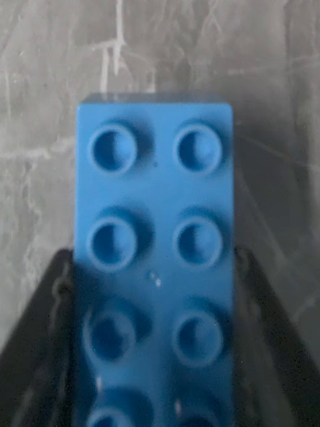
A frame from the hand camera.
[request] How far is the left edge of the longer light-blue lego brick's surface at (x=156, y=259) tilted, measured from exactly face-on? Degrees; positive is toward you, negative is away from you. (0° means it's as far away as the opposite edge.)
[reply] 0
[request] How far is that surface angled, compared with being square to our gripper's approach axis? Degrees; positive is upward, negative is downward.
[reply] 32
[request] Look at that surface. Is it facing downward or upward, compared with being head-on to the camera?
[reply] Downward
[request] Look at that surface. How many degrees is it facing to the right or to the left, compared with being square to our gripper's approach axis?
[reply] To the left by 2 degrees
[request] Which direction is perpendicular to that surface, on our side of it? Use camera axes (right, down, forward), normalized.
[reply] x=0.01, y=0.29, z=-0.96
